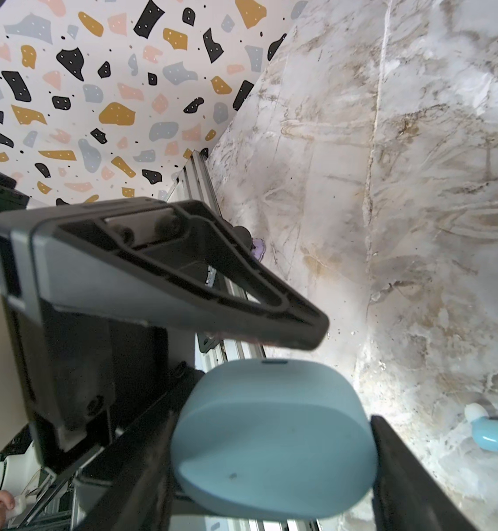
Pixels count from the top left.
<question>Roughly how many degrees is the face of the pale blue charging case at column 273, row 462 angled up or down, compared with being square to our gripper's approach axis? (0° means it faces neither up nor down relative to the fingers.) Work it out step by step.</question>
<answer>Normal (right, down, forward): x=-0.12, y=0.18, z=-0.98
Fingers: x=0.06, y=-0.46, z=0.89
Result: 17° up.</answer>
